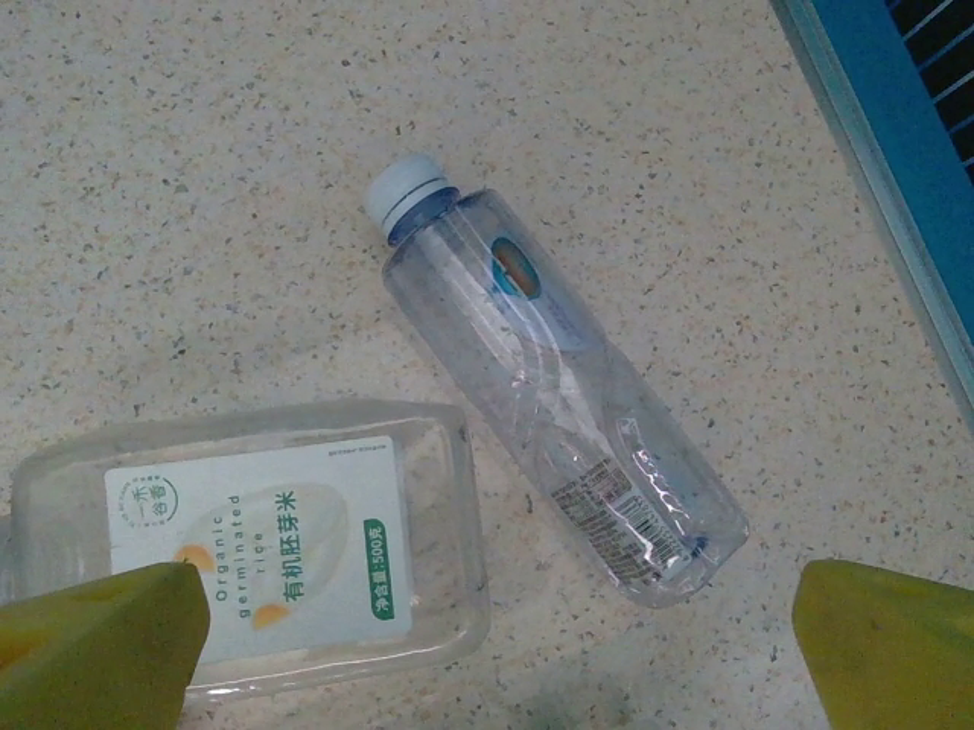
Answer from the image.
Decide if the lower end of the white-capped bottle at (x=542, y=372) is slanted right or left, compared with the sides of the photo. Right
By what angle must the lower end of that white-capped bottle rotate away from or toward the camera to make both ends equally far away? Turn it away from the camera by 3°
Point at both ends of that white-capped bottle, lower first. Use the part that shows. (x=696, y=590) and (x=394, y=163)
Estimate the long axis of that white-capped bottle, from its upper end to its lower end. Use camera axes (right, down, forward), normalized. [0.57, 0.82, -0.11]
